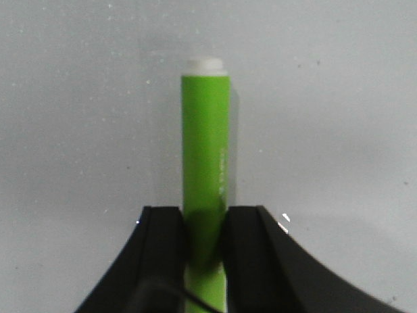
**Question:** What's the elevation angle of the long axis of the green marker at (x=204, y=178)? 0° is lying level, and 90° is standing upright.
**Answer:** 2°

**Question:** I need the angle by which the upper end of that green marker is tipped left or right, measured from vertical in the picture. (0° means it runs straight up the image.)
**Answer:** right by 1°

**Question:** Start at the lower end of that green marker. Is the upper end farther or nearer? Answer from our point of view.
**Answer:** nearer

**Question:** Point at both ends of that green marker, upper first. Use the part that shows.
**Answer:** (x=206, y=57) and (x=201, y=309)

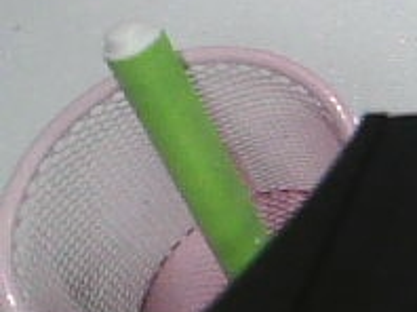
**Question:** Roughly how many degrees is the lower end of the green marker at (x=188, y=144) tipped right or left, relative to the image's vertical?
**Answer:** right by 29°

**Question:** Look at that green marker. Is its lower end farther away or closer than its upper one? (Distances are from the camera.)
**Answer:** farther away

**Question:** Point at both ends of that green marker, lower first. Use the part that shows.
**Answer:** (x=253, y=264) and (x=122, y=24)

